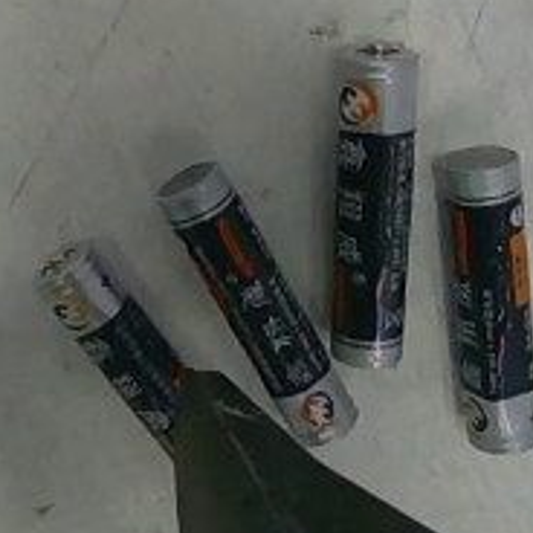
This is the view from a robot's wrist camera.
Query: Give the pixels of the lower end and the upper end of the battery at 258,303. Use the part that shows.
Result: 335,439 and 183,169
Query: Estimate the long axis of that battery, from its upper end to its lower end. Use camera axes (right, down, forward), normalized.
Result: [0.44, 0.81, 0.40]
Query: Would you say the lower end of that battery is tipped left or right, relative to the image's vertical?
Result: right
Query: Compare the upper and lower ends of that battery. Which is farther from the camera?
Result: the lower end
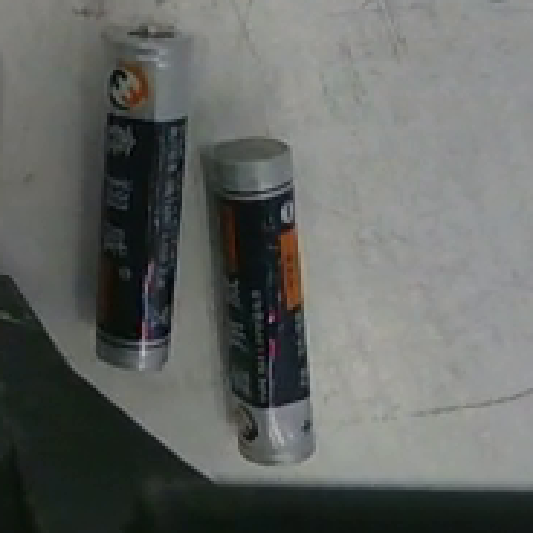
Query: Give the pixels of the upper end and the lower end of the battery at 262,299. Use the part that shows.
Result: 248,139 and 277,464
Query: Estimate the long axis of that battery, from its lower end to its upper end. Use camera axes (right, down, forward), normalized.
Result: [-0.07, -0.91, -0.41]
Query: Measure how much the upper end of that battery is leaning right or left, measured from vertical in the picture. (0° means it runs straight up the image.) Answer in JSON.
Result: {"direction": "left", "degrees": 5}
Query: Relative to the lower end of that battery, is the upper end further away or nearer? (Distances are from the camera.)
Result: nearer
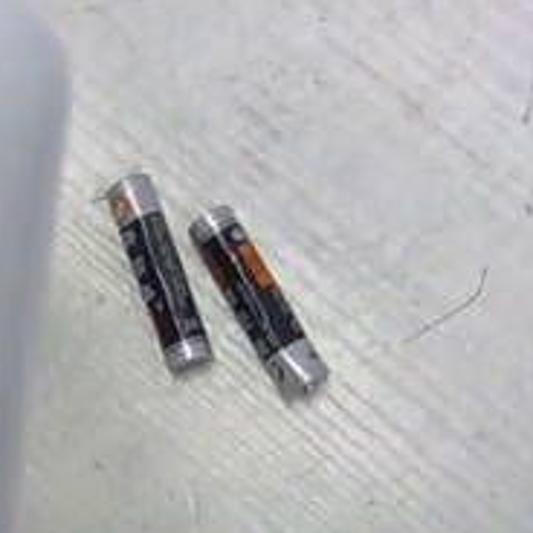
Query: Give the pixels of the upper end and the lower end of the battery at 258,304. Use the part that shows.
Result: 205,213 and 310,394
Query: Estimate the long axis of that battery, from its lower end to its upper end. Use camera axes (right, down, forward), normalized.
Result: [-0.50, -0.83, 0.23]
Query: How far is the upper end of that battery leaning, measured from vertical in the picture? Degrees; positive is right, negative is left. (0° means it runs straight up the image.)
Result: -30
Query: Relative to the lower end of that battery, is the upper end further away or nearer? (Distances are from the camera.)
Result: further away
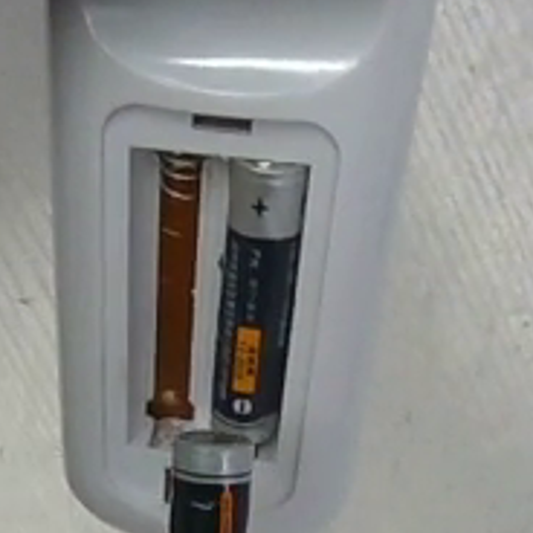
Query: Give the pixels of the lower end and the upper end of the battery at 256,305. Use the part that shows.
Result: 243,442 and 270,161
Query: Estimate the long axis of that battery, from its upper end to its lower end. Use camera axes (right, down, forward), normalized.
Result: [-0.09, 0.89, 0.44]
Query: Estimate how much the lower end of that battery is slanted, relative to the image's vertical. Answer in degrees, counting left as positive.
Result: 5
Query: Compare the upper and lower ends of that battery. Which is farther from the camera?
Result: the lower end
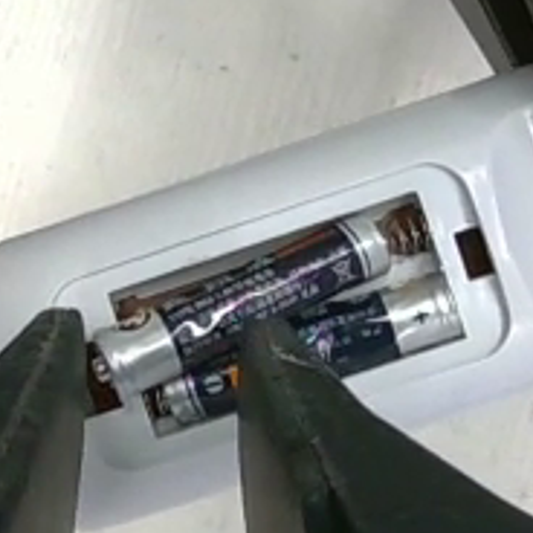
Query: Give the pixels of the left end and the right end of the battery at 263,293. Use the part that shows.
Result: 104,366 and 423,218
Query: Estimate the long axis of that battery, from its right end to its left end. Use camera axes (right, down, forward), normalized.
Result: [-0.91, 0.42, -0.06]
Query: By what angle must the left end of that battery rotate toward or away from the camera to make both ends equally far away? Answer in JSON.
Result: {"turn": "away", "degrees": 3}
